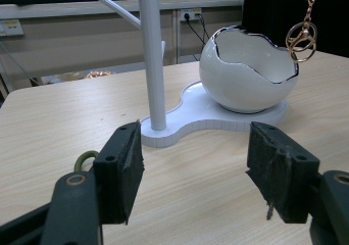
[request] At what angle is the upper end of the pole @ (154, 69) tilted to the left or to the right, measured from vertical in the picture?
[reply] to the left by 5 deg
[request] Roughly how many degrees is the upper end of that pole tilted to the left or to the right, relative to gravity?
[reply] to the left by 1 deg
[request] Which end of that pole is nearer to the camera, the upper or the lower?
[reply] the upper end
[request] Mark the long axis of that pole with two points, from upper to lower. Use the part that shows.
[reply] (148, 0) and (159, 130)
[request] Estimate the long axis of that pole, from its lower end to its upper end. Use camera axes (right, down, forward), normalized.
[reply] x=-0.04, y=-0.84, z=-0.54
